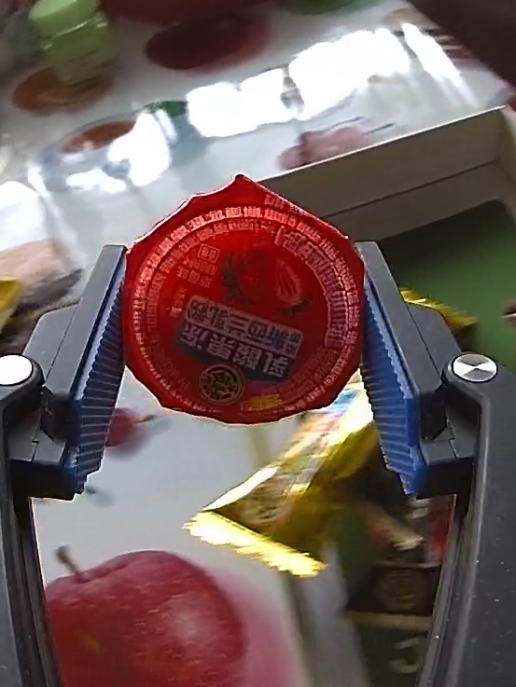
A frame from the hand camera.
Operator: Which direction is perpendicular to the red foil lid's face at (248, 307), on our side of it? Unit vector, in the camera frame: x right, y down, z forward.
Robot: [-0.01, 0.17, -0.99]
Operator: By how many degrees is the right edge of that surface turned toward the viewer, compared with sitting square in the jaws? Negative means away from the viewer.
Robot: 3
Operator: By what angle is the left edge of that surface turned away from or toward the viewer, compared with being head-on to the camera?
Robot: away by 1 deg
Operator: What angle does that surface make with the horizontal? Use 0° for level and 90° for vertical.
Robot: 39 deg
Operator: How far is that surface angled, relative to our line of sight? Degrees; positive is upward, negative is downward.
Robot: -6
